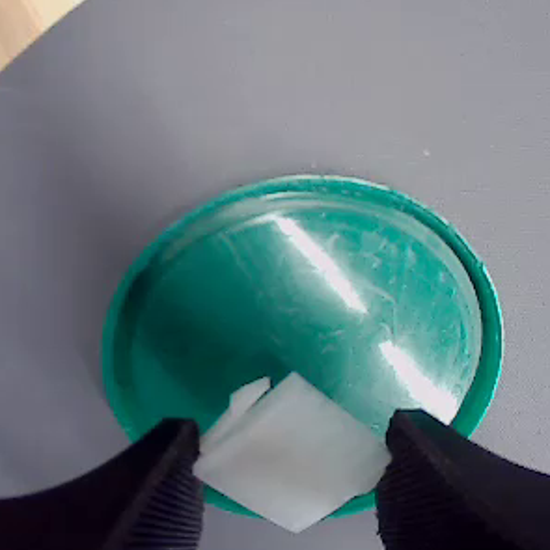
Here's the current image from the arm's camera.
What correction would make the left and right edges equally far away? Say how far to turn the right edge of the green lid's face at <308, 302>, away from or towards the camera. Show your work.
Normal (right, down, forward): (0.04, 0.16, -0.99)
Result: turn it towards the camera by 6 deg
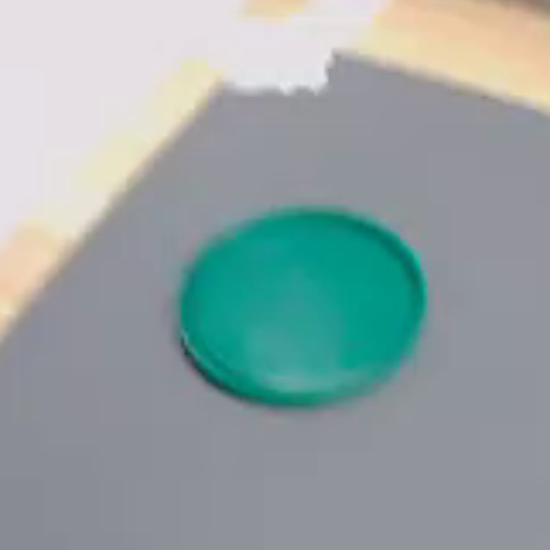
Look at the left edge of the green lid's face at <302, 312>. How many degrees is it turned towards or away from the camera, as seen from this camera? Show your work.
Normal (right, down, forward): (-0.05, -0.66, -0.75)
Result: away from the camera by 2 deg
